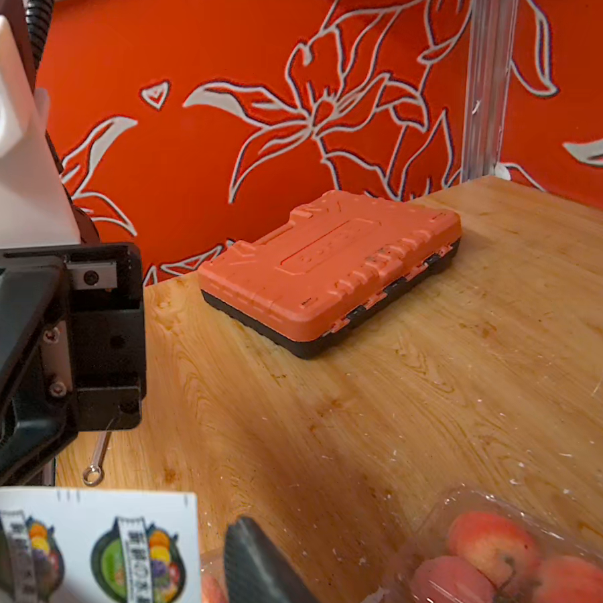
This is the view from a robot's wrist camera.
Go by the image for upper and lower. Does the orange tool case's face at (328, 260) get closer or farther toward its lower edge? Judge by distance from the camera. closer
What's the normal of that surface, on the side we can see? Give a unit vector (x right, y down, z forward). x=-0.08, y=-0.83, z=-0.56
